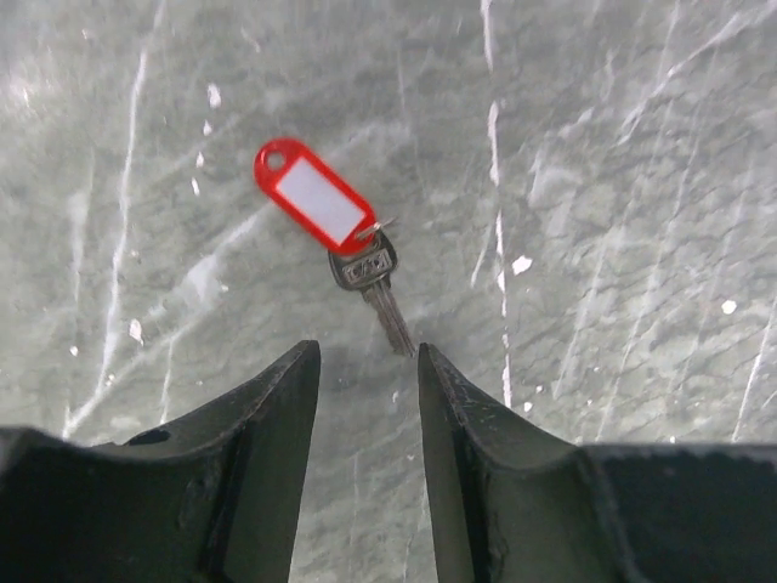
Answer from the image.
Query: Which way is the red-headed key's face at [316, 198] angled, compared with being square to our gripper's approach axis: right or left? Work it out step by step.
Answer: Normal (right, down, forward): [0.22, 0.10, -0.97]
Fingers: [0.01, -0.76, 0.65]
Result: Right.
